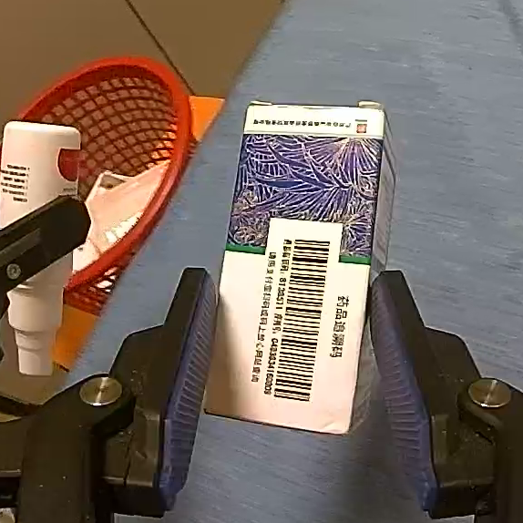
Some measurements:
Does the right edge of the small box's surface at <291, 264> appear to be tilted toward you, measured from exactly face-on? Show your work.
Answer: Normal (right, down, forward): x=-0.29, y=-0.06, z=-0.95
Result: Yes
